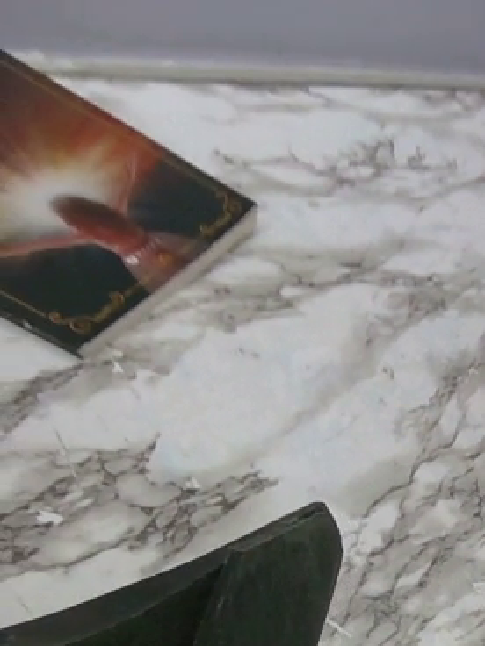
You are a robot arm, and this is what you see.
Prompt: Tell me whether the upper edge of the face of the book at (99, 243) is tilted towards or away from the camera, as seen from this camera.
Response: away

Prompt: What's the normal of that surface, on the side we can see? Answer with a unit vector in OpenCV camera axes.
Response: [0.09, -0.64, -0.76]

